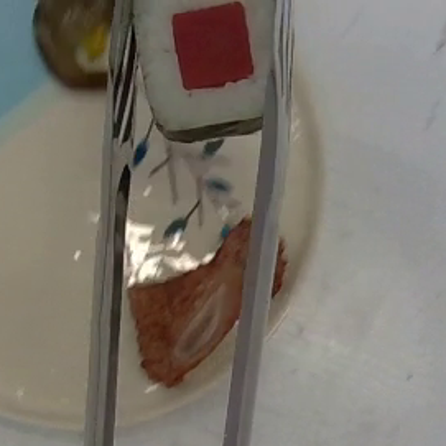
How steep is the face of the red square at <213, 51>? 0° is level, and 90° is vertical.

4 degrees.

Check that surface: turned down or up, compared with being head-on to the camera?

Up.

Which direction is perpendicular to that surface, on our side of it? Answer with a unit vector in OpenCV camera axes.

[-0.01, -0.13, -0.99]

